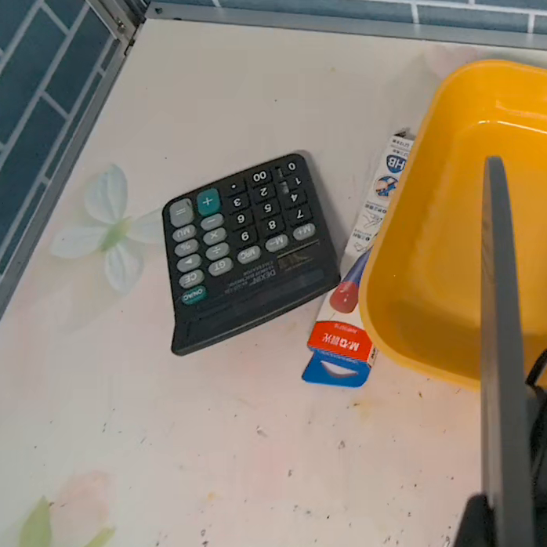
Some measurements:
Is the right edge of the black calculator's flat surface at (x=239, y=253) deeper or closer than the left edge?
closer
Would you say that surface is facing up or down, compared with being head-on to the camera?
up
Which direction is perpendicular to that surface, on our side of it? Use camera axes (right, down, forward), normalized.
x=-0.37, y=-0.47, z=-0.80
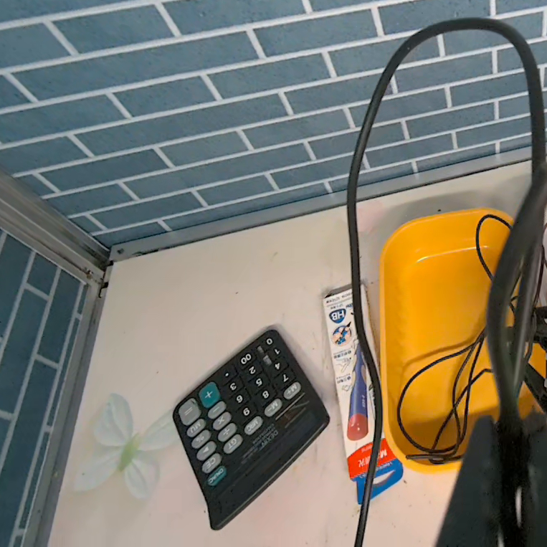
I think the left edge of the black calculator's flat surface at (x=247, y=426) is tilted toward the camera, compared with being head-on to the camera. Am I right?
nope
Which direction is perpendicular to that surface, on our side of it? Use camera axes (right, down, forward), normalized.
x=-0.43, y=-0.54, z=-0.72
